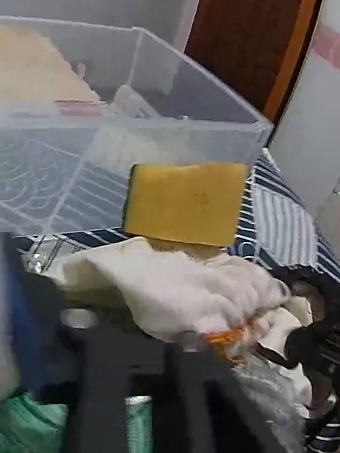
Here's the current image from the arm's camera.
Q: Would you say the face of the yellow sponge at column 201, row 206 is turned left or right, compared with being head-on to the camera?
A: Right
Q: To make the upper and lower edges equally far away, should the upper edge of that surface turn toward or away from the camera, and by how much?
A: Turn it 4 deg away from the camera
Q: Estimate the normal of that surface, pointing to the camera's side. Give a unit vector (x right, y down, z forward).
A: (0.67, 0.09, -0.73)
